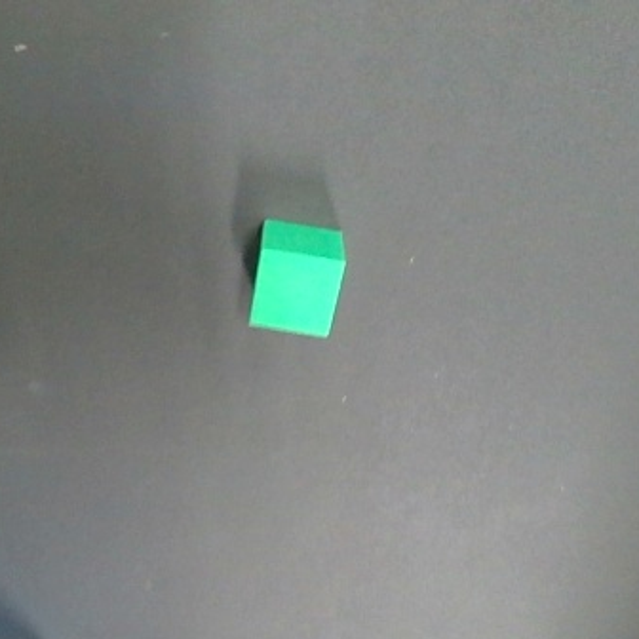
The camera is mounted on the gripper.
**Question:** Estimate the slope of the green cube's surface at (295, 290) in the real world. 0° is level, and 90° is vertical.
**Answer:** 6 degrees

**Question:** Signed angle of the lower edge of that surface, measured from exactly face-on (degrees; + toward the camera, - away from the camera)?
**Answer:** -20

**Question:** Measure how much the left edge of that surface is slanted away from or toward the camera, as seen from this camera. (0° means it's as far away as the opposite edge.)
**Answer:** away by 3 degrees

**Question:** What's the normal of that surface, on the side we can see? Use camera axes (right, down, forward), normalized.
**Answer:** [-0.03, 0.38, -0.93]

